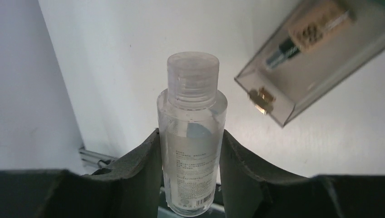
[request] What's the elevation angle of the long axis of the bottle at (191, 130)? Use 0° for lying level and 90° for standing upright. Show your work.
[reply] Ends: upper (194, 51); lower (189, 216)
Axis, lower to upper (right, down, forward): [0.03, -0.89, -0.46]
Up: [-0.58, 0.28, -0.76]
Result: 5°.
